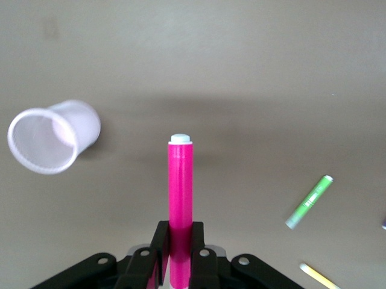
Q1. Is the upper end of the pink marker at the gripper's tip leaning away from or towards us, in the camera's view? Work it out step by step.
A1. Ends: upper x=181, y=133; lower x=179, y=288
Axis, lower to upper (right, down, forward): x=0.02, y=-0.99, z=-0.14
Result: Towards

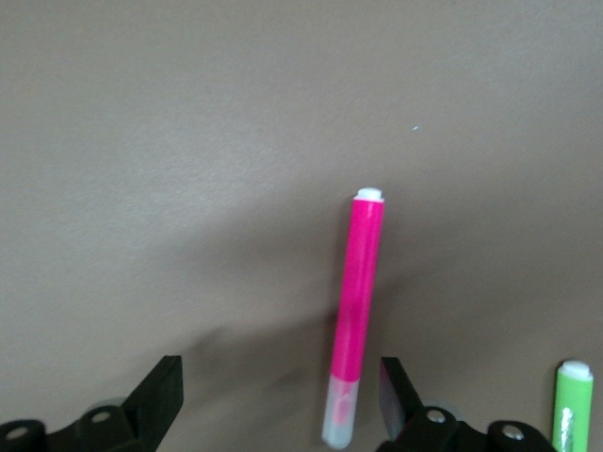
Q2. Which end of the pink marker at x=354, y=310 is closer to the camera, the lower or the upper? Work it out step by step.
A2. Ends: lower x=335, y=448; upper x=371, y=188
Axis, upper to lower (right, down, forward): x=-0.12, y=0.99, z=0.08
Result: Upper

